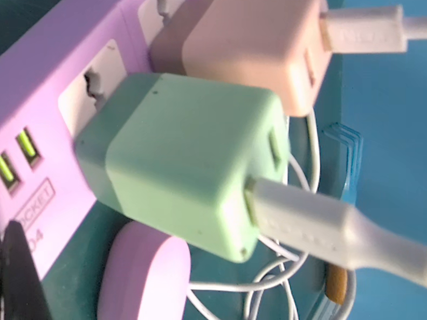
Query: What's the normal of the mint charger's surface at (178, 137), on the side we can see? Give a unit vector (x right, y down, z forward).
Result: (-0.08, -0.61, -0.79)
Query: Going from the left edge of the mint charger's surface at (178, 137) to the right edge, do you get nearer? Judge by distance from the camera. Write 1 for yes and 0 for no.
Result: 1
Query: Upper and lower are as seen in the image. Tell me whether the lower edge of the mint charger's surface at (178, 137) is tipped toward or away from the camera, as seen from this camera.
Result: Toward
